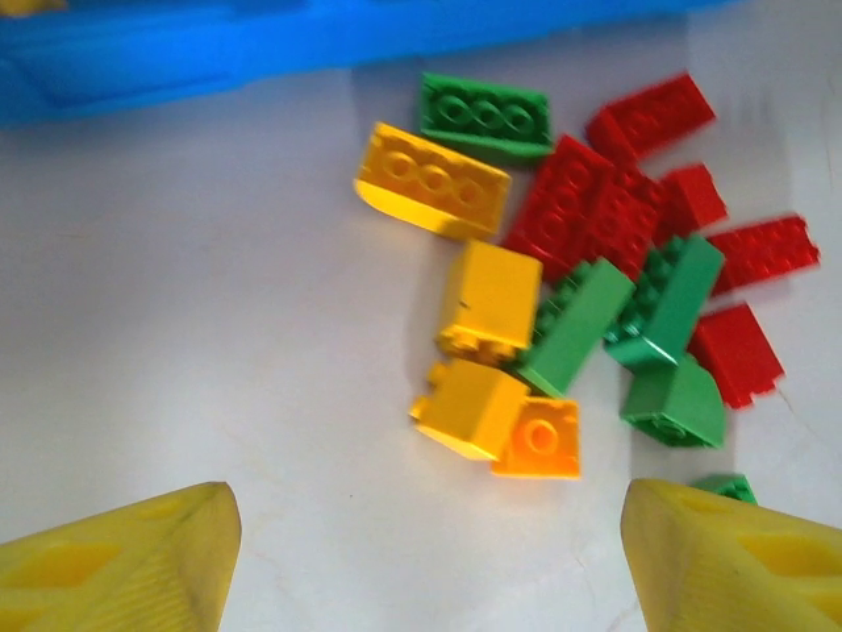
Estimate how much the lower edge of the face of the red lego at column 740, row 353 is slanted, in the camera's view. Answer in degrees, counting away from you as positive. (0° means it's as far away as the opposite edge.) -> -14
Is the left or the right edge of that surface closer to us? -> The left edge.
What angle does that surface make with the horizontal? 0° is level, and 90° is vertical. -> 2 degrees.
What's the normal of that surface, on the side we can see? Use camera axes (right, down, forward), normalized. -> x=0.21, y=-0.24, z=-0.95
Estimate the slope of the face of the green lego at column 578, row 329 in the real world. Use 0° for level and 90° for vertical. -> 0 degrees.
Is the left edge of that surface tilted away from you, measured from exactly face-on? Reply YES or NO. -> NO
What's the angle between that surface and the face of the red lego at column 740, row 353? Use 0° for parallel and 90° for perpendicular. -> 2 degrees.
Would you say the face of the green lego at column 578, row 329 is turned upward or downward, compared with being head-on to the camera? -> Upward.
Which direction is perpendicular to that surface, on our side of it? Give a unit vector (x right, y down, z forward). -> x=0.24, y=-0.24, z=-0.94
